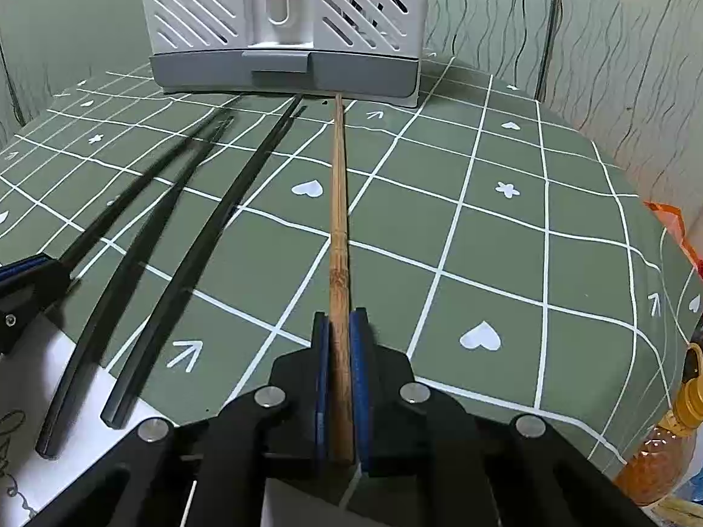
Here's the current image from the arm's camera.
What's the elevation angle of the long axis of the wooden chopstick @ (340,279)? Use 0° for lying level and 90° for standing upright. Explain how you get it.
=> Ends: lower (341,463); upper (338,94)
Axis, upper to lower (right, down, forward): (0.03, 0.71, -0.70)
Up: (0.03, -0.68, -0.74)
Result: 2°
